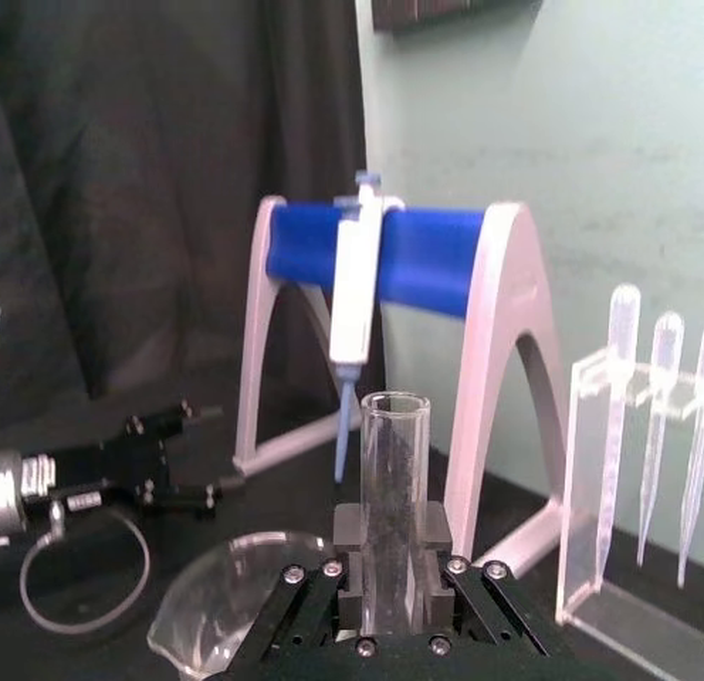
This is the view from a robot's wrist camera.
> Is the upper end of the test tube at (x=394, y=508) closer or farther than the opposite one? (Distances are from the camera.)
Closer
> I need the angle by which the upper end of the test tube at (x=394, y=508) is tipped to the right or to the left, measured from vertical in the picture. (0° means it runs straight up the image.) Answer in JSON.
{"direction": "right", "degrees": 3}
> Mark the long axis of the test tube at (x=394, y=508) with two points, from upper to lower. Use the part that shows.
(x=399, y=392) and (x=388, y=636)
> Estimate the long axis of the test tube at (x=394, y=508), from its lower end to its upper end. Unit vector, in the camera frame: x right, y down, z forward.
(0.03, -0.99, -0.14)
